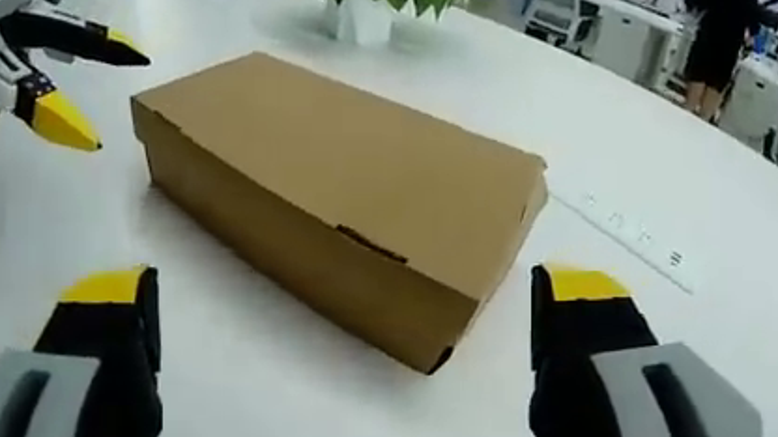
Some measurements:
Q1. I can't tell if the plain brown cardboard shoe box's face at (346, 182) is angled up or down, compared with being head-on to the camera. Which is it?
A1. up

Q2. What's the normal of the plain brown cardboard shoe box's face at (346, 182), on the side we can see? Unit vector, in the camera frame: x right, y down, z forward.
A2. x=0.15, y=-0.73, z=-0.67

